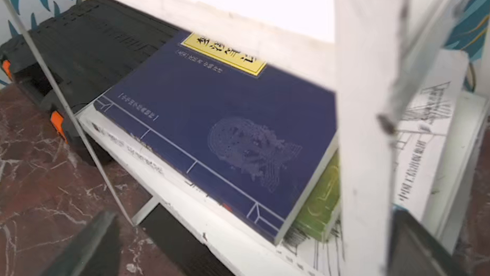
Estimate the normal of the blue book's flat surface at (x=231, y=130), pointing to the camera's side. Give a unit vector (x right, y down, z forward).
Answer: (-0.20, -0.62, -0.75)
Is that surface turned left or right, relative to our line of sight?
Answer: Left.
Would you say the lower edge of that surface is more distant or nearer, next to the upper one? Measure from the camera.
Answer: Nearer.
